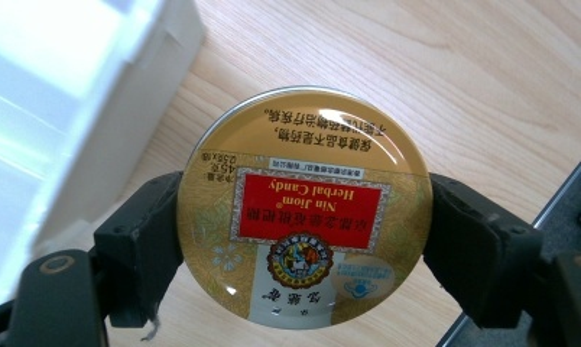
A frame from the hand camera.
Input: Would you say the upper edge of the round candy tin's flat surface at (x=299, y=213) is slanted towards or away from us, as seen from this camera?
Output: Towards.
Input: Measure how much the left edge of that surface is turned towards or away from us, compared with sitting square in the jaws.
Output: 1° towards.
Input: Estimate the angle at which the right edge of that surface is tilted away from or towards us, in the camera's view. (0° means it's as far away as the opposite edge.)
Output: 6° away.
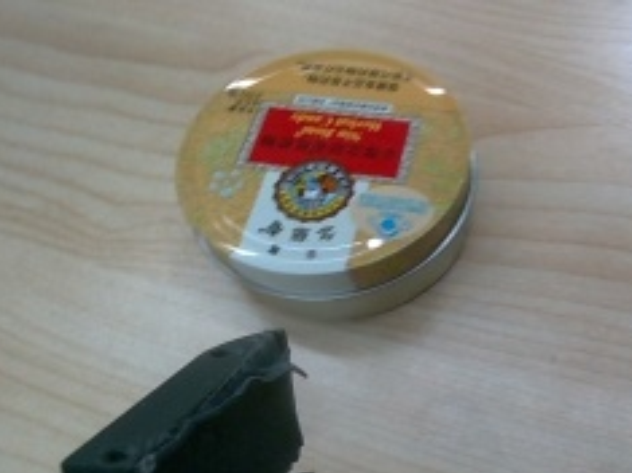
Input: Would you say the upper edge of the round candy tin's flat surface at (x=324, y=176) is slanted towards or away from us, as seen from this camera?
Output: Away.
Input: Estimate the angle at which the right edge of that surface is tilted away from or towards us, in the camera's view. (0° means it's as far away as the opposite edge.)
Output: 16° towards.
